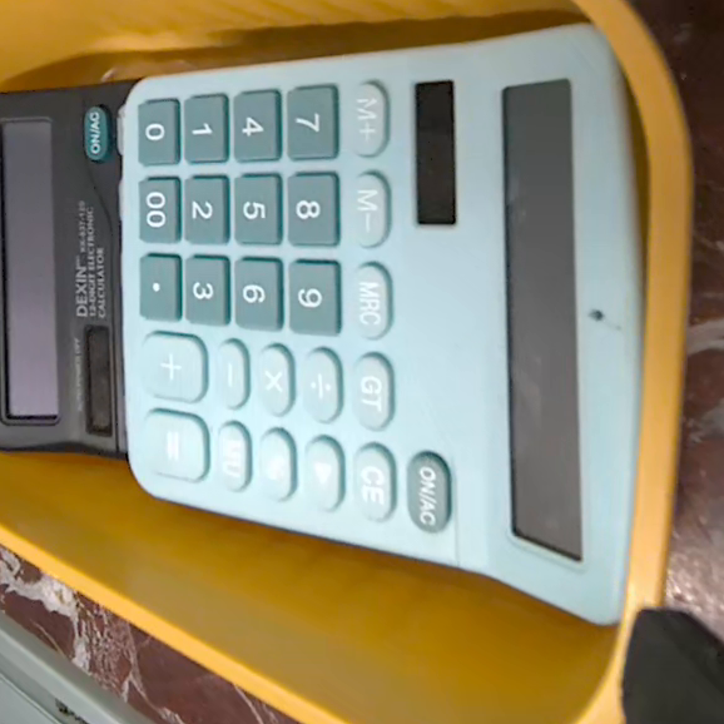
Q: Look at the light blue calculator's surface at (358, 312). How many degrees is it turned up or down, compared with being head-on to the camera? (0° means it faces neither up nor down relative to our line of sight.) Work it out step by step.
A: Normal (right, down, forward): (-0.40, 0.17, -0.90)
Result: down by 8°
